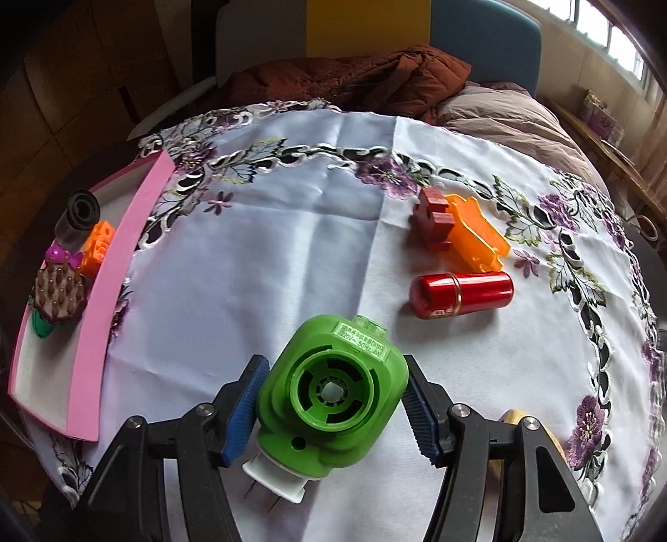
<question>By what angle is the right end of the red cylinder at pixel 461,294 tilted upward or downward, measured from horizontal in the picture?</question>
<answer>Upward by 7°.</answer>
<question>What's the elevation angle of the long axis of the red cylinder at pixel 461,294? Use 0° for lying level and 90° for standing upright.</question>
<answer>1°.</answer>
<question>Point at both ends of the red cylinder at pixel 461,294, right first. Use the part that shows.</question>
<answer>513,288 and 409,300</answer>
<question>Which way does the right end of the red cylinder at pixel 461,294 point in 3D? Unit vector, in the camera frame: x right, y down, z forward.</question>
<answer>(0.99, -0.08, 0.06)</answer>
